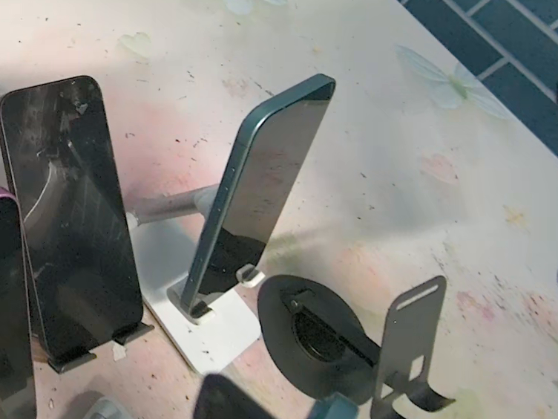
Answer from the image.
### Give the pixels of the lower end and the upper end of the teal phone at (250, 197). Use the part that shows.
(195, 320) and (308, 70)

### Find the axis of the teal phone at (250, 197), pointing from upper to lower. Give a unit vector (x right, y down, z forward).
x=-0.37, y=0.77, z=0.52

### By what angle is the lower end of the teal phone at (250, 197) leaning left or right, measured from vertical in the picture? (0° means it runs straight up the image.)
left by 24°

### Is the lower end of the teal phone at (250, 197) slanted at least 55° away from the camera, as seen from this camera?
no

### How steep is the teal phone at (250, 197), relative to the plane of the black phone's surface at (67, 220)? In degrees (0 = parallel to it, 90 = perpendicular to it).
33°

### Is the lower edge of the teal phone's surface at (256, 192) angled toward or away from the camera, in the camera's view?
away from the camera

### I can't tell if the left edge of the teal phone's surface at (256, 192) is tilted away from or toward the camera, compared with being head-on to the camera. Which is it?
toward the camera

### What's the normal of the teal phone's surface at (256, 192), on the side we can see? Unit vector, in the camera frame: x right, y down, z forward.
x=0.75, y=0.58, z=-0.31

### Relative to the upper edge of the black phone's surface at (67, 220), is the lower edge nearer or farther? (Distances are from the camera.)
farther

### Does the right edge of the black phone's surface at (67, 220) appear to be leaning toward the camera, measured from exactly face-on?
no

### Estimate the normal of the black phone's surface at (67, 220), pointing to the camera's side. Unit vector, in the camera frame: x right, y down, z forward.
x=0.79, y=0.08, z=-0.61

